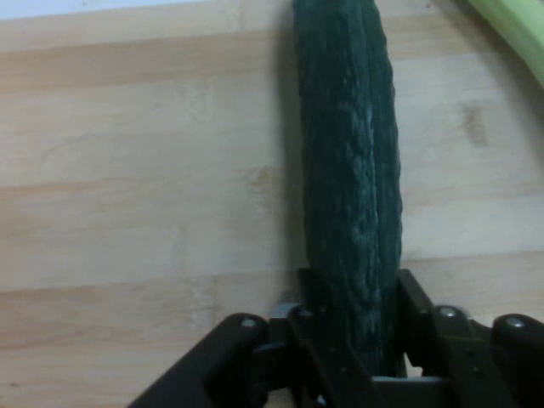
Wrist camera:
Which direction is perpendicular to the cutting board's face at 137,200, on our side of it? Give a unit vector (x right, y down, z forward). (-0.03, -0.28, -0.96)
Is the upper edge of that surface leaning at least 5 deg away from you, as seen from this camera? yes
